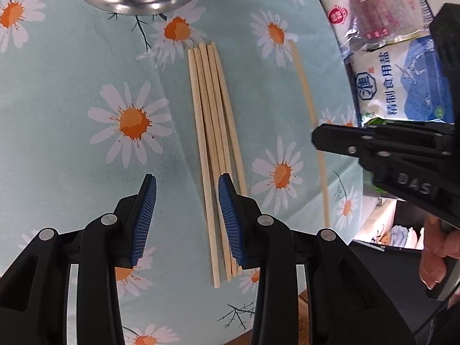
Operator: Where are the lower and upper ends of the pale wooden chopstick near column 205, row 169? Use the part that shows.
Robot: column 217, row 288 and column 190, row 49
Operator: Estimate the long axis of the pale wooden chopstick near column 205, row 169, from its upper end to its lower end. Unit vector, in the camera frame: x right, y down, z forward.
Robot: x=0.10, y=0.97, z=0.23
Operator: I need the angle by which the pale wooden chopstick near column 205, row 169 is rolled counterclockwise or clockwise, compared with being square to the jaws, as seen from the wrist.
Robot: 8 deg CCW
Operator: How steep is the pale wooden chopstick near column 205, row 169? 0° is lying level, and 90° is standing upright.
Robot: 0 deg
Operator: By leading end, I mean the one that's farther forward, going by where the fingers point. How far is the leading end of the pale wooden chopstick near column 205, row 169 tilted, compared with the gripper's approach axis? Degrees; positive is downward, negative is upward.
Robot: -75
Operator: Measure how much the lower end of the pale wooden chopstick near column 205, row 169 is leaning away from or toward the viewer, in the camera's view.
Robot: 17 deg away
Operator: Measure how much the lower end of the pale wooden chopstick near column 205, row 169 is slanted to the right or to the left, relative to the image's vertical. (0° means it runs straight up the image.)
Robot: 6 deg right
